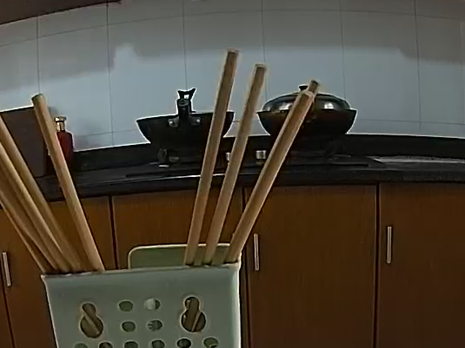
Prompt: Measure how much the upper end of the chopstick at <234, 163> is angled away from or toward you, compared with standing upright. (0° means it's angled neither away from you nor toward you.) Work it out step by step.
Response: Ends: upper <263, 64>; lower <206, 264>
Axis, lower to upper (right, down, forward): [0.25, -0.90, -0.36]
Up: [-0.03, -1.00, -0.06]
Result: Toward me by 19°

